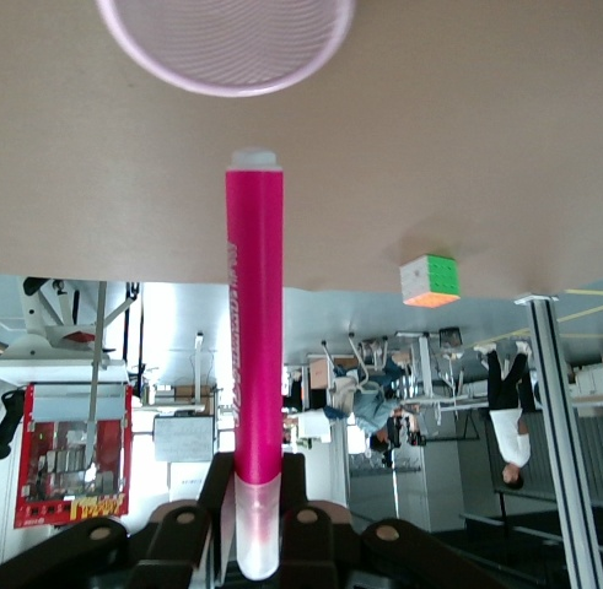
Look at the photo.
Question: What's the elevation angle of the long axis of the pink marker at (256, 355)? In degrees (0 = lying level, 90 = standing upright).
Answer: 55°

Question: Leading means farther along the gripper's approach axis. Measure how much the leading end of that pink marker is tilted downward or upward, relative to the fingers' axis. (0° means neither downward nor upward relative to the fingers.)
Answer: 75° down

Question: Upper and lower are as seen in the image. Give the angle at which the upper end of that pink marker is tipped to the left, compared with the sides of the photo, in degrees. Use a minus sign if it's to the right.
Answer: 1

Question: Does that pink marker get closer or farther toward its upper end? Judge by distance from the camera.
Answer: closer

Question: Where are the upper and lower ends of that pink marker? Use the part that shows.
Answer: (254, 150) and (258, 579)

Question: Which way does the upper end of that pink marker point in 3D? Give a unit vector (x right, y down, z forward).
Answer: [0.02, -0.95, -0.32]

